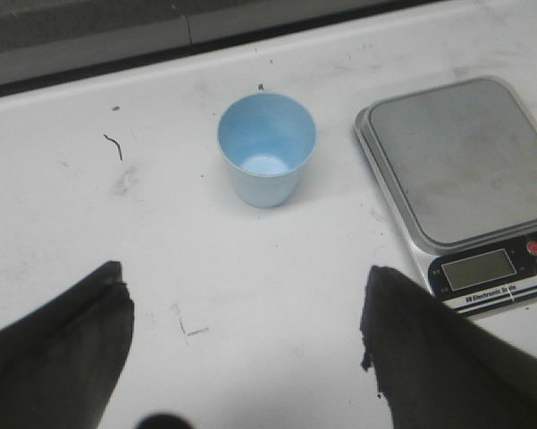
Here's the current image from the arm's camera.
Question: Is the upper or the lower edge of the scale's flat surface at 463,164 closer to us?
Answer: lower

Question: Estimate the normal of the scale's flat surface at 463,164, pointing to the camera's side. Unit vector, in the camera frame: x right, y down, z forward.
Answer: x=0.02, y=-0.36, z=-0.93

